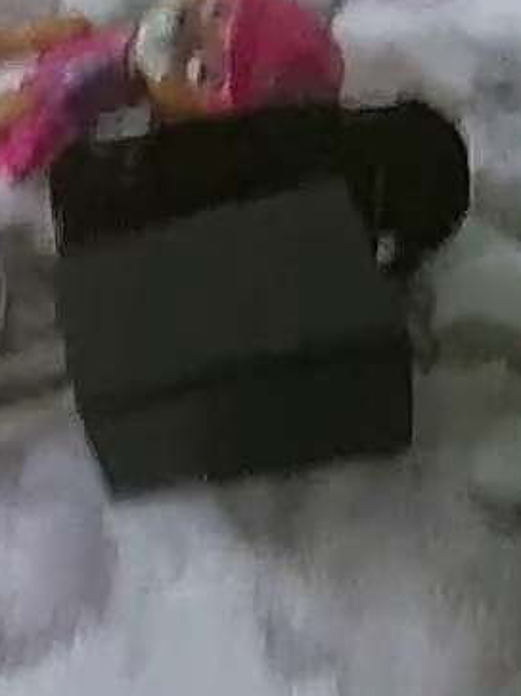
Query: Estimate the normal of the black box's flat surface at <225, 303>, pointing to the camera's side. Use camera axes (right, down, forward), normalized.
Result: (-0.14, -0.66, -0.74)
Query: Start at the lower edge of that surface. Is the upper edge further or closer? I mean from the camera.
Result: further
